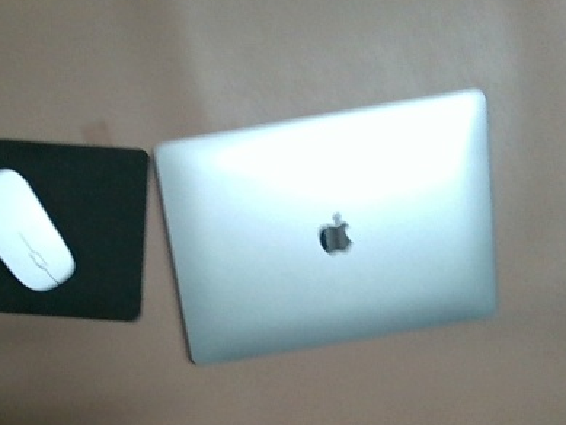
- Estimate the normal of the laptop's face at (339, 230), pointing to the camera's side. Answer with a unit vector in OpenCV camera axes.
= x=0.18, y=0.02, z=-0.98
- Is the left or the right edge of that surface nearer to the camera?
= Left.
